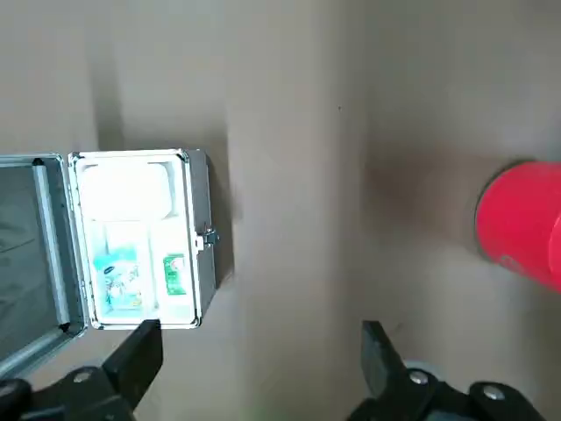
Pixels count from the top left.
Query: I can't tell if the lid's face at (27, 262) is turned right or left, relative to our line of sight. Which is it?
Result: Right
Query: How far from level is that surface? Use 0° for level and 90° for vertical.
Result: 84 degrees
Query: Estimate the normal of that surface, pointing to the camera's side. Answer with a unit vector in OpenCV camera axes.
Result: x=0.99, y=-0.02, z=-0.13
